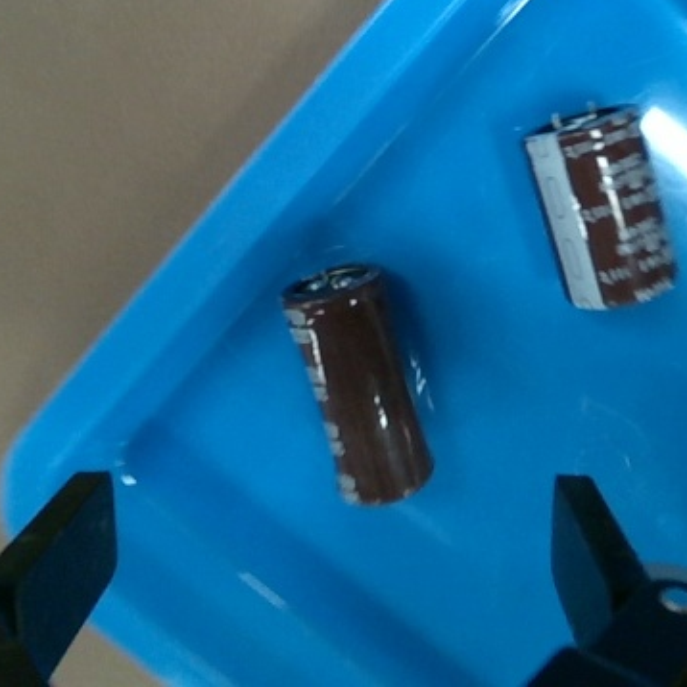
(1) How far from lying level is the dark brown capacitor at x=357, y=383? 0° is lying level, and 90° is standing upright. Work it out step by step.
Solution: Ends: upper x=327, y=270; lower x=389, y=501
Axis, lower to upper (right, down, forward): [-0.25, -0.91, -0.34]
Up: [-0.13, 0.36, -0.92]
Result: 1°
